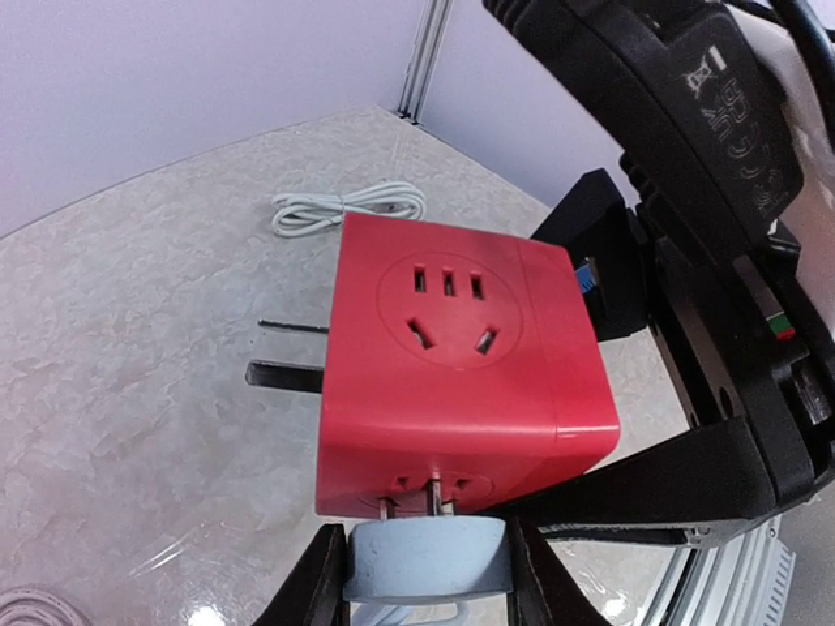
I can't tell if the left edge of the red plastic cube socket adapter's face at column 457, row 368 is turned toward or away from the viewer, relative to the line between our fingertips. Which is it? toward the viewer
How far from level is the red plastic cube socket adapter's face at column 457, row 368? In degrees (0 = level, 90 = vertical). 5 degrees
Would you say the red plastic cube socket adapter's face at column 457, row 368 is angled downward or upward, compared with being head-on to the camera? upward
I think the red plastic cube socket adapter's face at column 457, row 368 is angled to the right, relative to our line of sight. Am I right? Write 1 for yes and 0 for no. 1
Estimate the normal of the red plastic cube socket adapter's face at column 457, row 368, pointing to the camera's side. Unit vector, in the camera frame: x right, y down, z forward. x=0.18, y=-0.63, z=-0.76
